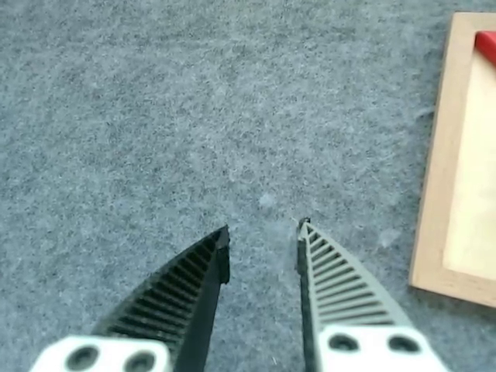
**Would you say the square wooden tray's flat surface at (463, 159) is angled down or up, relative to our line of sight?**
Up.

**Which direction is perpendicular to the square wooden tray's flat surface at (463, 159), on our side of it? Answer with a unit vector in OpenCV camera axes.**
(-0.25, -0.24, -0.94)

